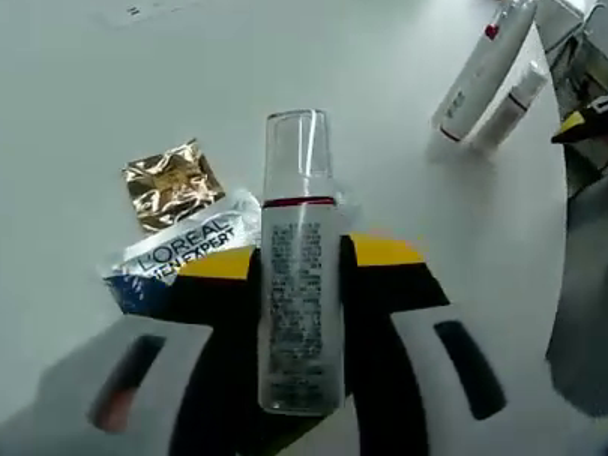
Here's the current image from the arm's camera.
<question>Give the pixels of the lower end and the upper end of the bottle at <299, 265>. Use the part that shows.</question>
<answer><298, 415> and <297, 110></answer>
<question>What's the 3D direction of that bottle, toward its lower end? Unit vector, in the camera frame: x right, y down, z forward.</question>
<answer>x=0.02, y=0.99, z=-0.11</answer>
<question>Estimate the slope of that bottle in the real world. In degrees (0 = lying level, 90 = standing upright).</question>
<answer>19°</answer>
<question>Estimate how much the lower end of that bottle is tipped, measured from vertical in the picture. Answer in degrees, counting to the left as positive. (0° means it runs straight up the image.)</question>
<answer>0</answer>
